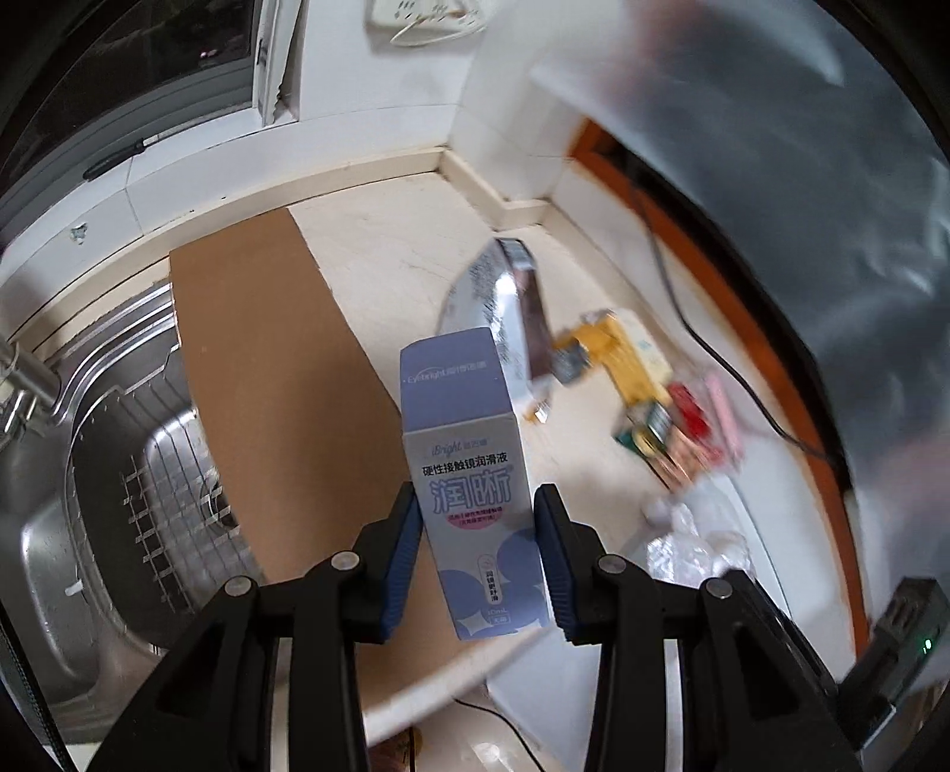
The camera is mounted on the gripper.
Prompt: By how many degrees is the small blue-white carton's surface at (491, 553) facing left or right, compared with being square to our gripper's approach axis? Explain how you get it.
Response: Normal (right, down, forward): (0.07, 0.08, -0.99)
Fingers: (-0.02, -0.22, 0.98)
Result: Right by 3 degrees

